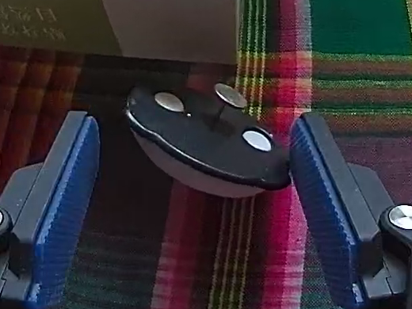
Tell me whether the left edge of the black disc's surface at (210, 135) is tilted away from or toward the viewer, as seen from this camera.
toward
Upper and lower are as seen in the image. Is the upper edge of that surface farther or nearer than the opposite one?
farther
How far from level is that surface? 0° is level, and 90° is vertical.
32°
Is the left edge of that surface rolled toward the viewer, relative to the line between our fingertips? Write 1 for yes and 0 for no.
1
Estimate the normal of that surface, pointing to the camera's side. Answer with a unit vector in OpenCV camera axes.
[0.34, -0.66, -0.67]
